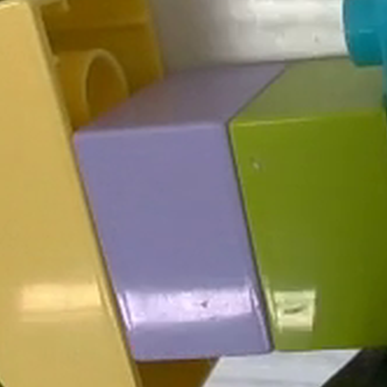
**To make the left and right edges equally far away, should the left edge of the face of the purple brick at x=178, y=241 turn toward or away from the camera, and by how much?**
turn it toward the camera by 20°

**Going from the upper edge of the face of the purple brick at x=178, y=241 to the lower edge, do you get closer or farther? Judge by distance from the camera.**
farther

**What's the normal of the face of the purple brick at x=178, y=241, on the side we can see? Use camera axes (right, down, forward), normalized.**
x=-0.31, y=0.35, z=-0.88

